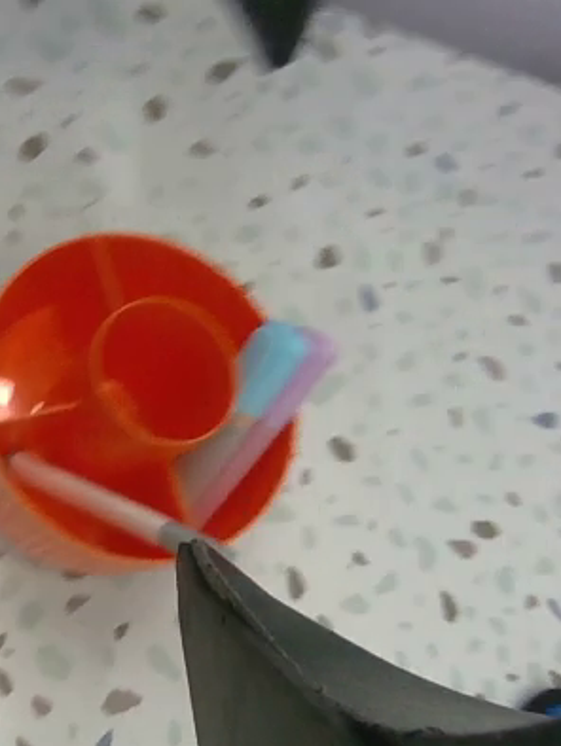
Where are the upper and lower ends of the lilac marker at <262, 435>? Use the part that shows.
<334, 341> and <194, 523>
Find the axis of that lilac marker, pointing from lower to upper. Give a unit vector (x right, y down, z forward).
[0.58, -0.80, -0.15]
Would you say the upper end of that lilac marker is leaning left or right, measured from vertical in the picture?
right
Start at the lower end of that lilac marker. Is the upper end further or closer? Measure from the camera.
closer
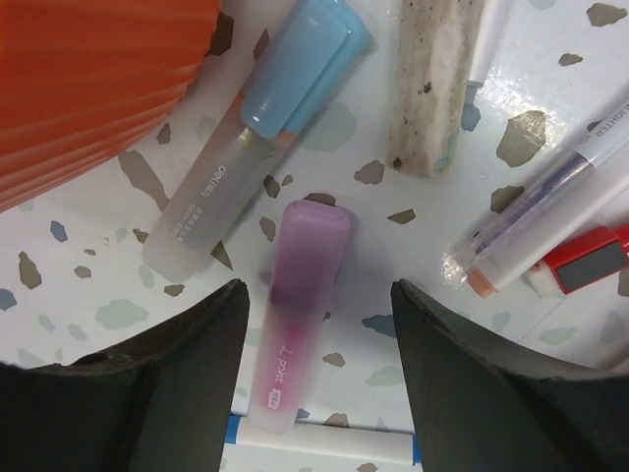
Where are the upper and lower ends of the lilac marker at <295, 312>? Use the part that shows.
<321, 204> and <267, 432>
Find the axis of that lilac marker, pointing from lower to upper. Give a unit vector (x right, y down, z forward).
[0.21, -0.87, -0.44]
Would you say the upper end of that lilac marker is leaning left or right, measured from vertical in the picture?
right
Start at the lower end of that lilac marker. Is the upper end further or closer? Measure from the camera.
closer
